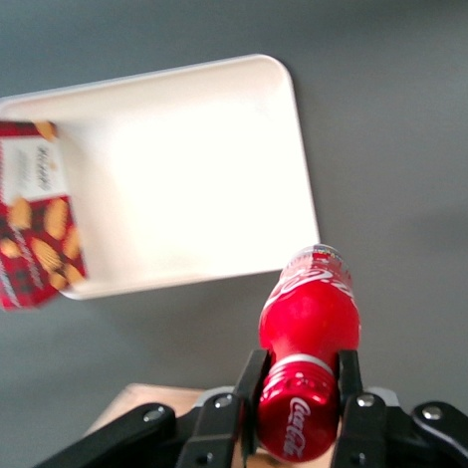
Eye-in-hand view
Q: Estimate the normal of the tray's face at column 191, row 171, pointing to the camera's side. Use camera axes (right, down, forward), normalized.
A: (-0.23, 0.24, -0.94)
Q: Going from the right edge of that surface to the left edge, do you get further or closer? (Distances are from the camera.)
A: further
